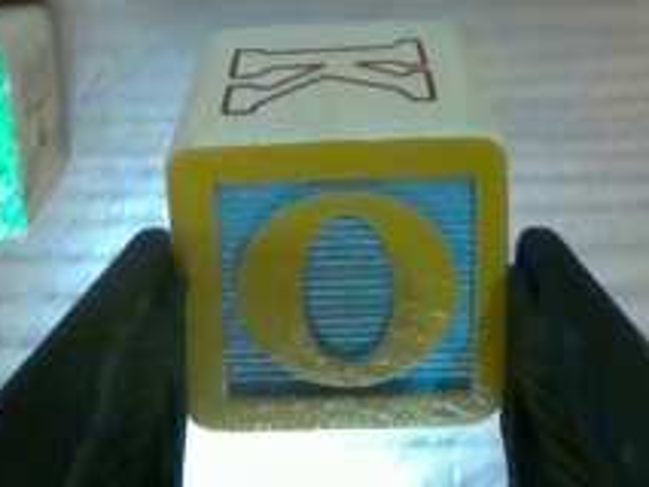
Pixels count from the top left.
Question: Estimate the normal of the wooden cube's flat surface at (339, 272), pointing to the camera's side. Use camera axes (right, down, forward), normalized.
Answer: [-0.07, 0.35, -0.93]

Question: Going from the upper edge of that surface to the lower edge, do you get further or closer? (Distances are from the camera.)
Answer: Further

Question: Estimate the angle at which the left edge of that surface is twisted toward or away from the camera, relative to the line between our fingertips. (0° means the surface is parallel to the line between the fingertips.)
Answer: 4° away

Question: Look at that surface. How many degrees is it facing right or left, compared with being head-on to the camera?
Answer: 4° left

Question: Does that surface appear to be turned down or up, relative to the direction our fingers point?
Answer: Up

